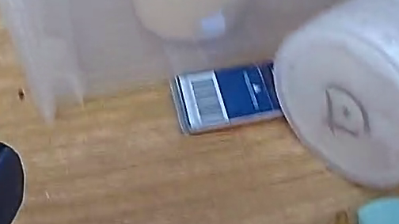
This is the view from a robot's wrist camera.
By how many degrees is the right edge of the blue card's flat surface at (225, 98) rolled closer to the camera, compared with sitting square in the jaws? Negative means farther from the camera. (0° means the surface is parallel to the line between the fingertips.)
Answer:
-2
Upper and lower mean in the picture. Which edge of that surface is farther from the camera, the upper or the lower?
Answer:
The upper edge.
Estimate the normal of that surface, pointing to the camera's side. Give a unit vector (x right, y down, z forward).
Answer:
(0.01, -0.52, -0.85)
